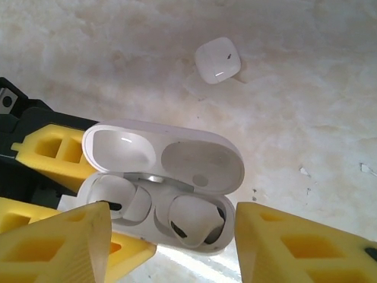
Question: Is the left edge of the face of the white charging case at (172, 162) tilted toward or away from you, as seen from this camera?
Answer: away

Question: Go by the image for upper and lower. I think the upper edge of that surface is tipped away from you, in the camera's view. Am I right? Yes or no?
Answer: no

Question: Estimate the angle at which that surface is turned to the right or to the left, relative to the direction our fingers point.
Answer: 15° left

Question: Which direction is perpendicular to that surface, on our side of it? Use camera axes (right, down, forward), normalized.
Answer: [-0.21, 0.47, -0.86]

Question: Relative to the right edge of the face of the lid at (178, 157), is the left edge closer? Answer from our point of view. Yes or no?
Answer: no

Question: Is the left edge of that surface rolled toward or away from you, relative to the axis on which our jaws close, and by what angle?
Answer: 16° away

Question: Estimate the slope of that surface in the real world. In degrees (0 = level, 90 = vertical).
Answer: 31°

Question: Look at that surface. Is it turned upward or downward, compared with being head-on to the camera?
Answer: down

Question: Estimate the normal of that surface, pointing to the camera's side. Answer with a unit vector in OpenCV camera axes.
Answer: [-0.22, 0.49, -0.84]

